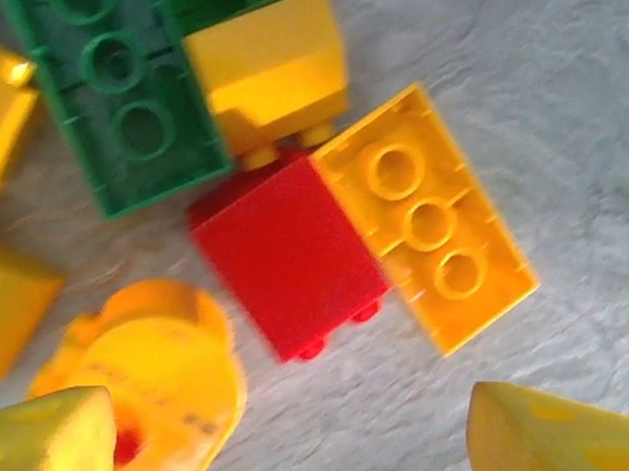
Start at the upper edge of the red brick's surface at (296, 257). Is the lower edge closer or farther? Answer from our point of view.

farther

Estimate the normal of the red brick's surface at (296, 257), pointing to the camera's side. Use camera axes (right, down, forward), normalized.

(0.24, 0.20, -0.95)

